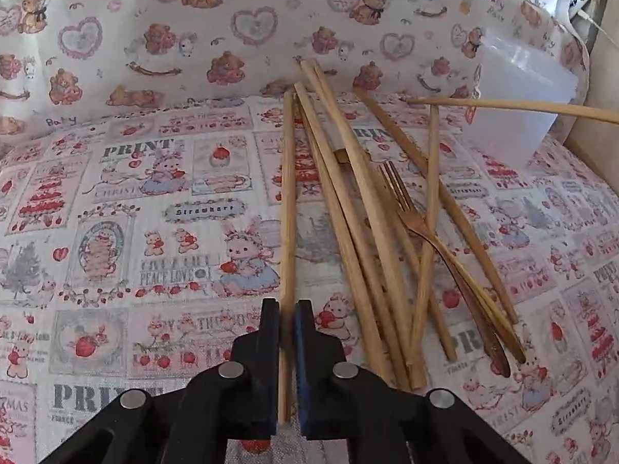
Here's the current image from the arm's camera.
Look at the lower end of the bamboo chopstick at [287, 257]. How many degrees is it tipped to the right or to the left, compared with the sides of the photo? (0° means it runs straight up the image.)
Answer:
To the left by 1 deg
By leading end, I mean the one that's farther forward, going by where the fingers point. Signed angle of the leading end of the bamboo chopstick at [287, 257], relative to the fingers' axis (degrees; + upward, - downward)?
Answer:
36
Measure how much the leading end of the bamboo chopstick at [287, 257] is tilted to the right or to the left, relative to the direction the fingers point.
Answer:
To the right by 2 deg
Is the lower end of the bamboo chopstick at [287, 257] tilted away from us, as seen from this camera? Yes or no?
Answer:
No
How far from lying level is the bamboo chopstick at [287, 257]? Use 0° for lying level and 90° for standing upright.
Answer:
1 deg
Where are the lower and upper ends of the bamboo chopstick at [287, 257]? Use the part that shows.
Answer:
[285, 423] and [289, 90]
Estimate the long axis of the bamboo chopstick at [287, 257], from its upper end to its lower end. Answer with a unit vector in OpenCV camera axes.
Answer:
[0.03, 0.79, -0.61]
